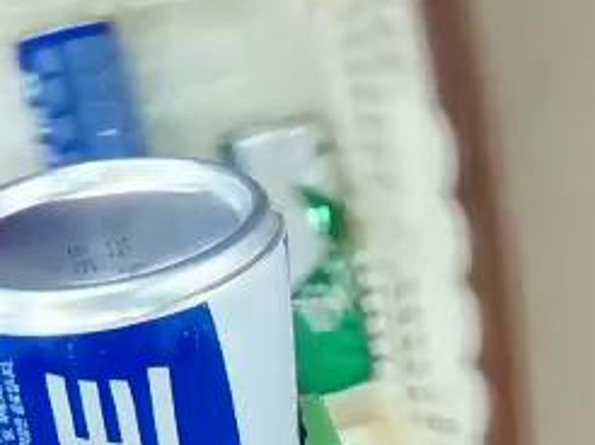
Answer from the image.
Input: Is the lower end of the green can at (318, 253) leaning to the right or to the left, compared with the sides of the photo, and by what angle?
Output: 12 deg right
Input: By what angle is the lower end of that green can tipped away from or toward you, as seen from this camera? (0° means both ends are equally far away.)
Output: 3 deg away
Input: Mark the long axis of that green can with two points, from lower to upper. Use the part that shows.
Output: (345, 390) and (287, 117)
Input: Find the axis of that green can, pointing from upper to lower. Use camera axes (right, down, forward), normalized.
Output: (0.22, 0.98, 0.02)
